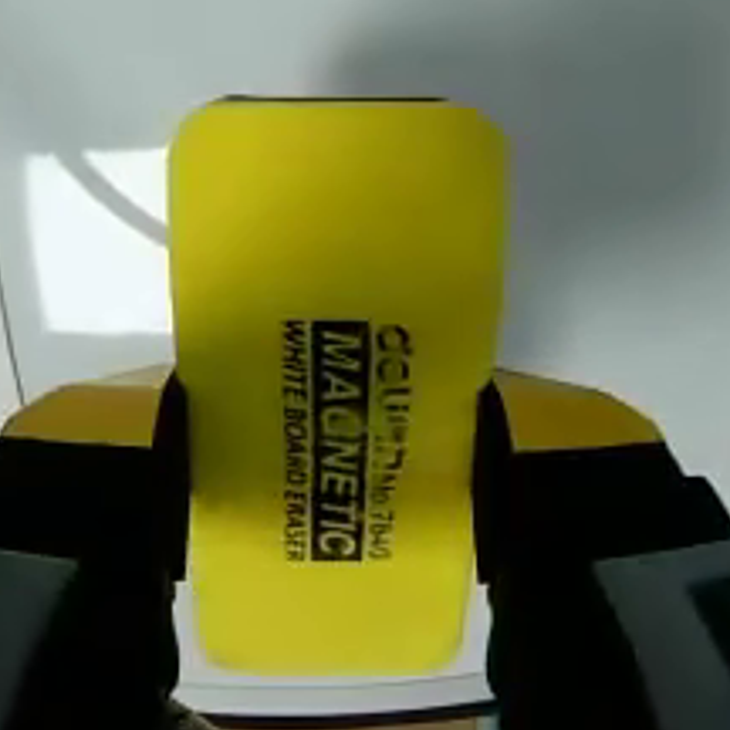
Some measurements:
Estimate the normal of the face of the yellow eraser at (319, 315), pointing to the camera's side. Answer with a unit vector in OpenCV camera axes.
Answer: [0.04, 0.33, -0.94]
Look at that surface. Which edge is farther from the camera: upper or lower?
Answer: The lower edge.
